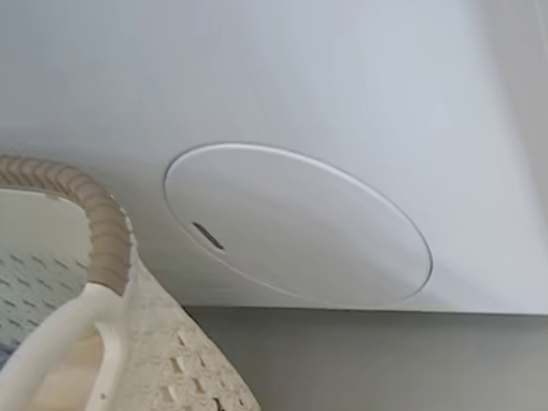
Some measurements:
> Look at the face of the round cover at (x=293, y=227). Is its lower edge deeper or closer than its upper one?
Deeper
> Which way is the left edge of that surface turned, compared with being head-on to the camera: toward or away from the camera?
Away from the camera
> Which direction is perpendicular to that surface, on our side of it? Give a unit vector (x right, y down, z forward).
[-0.32, 0.78, -0.53]
